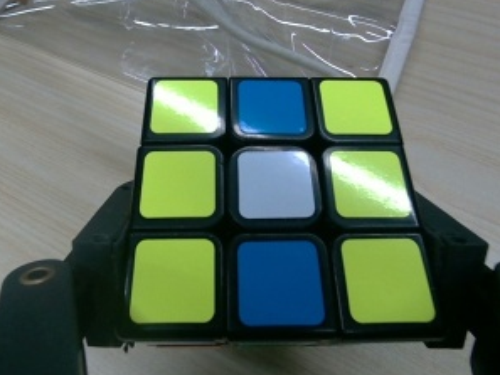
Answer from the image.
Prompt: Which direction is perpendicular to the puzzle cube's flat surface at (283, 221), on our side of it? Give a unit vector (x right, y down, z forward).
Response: [0.05, -0.44, -0.90]

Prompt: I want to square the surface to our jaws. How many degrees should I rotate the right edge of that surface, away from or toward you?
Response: 0 degrees.

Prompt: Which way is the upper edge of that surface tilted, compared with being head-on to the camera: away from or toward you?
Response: Away.

